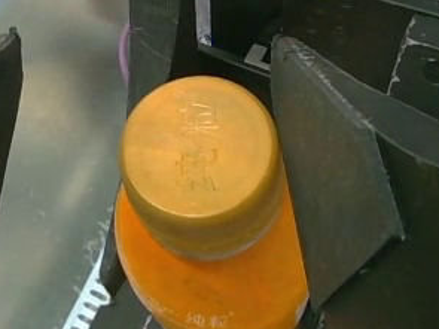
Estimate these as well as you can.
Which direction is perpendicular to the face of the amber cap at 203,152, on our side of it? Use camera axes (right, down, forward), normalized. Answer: x=-0.11, y=-0.42, z=-0.90
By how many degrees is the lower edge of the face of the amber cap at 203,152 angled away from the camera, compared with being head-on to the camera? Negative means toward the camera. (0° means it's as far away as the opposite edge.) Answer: -26
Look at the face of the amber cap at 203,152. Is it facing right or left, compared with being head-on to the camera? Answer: Left
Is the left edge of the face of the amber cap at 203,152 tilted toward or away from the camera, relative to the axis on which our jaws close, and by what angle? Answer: Away by 12 degrees
